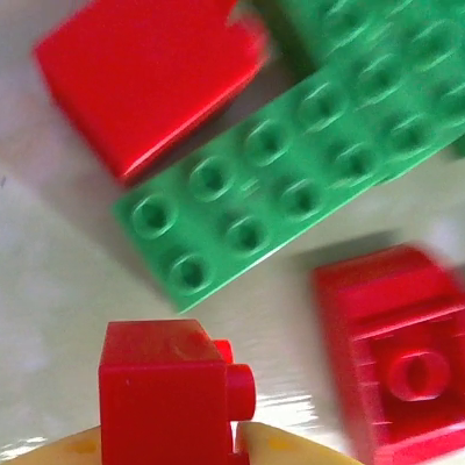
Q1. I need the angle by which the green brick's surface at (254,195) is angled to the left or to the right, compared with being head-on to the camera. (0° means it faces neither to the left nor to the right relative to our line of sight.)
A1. 17° to the right.

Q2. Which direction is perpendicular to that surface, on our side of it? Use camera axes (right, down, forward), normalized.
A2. (0.24, -0.03, -0.97)

